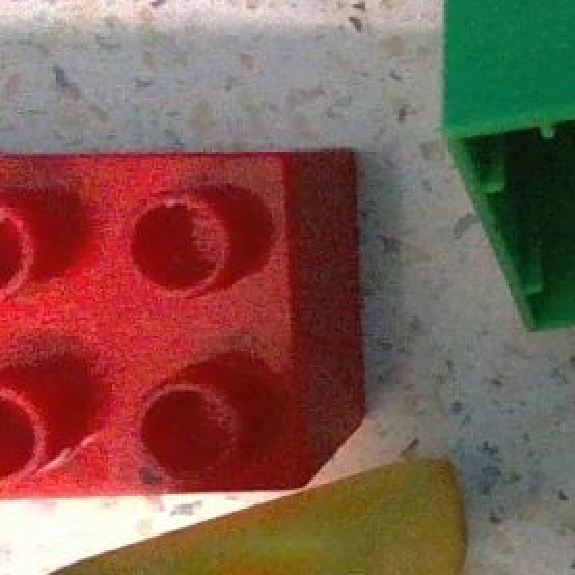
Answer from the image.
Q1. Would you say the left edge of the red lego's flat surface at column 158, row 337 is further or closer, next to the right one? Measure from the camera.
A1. Further.

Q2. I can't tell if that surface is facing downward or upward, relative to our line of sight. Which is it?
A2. Downward.

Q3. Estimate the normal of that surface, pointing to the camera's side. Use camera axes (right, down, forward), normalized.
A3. (-0.36, 0.17, -0.92)

